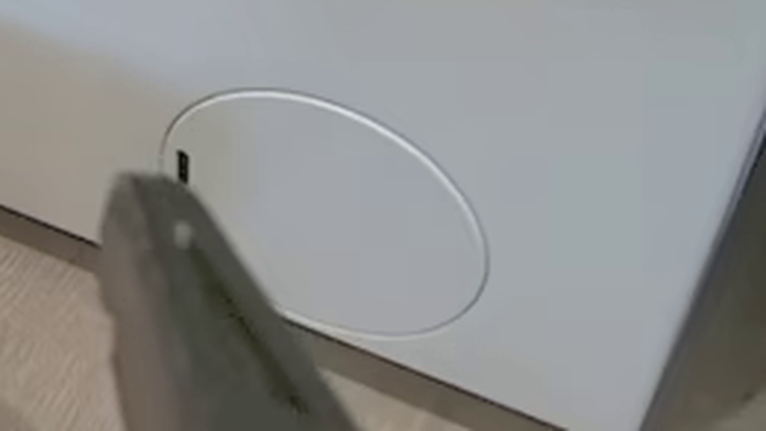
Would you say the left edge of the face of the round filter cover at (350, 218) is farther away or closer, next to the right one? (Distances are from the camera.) farther away
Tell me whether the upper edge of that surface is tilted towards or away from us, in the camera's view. towards
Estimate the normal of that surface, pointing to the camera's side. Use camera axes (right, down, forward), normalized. (-0.33, 0.70, -0.64)
